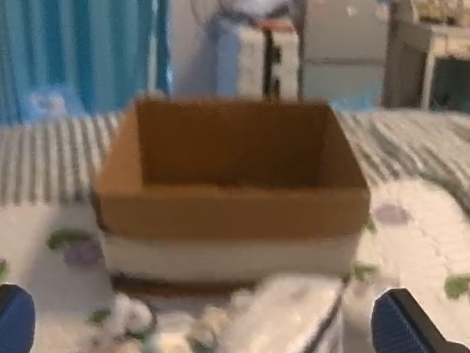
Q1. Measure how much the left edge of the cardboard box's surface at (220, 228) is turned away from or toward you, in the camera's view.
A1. Toward me by 2 degrees

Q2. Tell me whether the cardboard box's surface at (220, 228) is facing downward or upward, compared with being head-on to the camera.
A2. Downward

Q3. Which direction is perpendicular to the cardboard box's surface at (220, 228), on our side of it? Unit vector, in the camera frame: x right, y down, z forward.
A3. (0.05, 0.50, -0.87)

